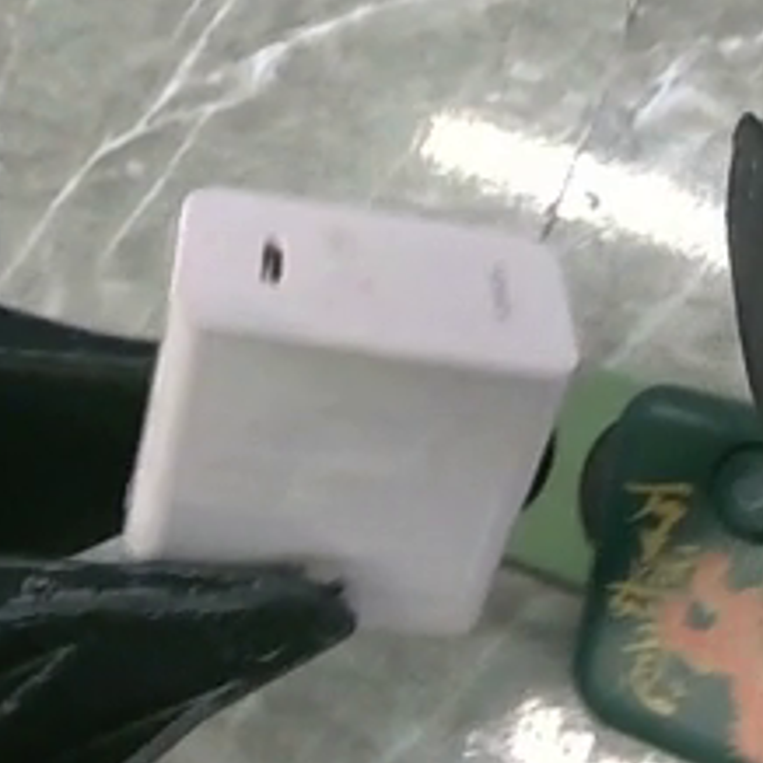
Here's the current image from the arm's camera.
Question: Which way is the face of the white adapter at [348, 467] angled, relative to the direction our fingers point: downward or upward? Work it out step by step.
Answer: Normal (right, down, forward): x=0.00, y=0.69, z=-0.72
Fingers: x=0.01, y=-0.91, z=0.40
Result: Up.

